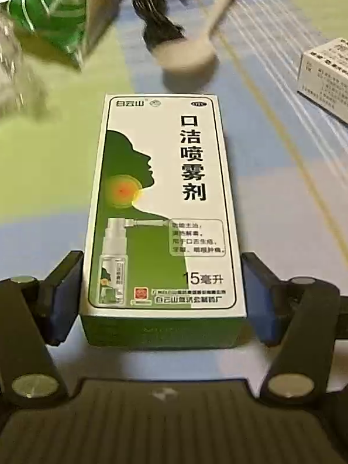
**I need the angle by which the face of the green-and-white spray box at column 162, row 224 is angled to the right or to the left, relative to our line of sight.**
0°.

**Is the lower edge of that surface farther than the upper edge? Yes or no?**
No.

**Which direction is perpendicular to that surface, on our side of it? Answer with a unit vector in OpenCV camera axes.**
x=0.02, y=-0.54, z=-0.84

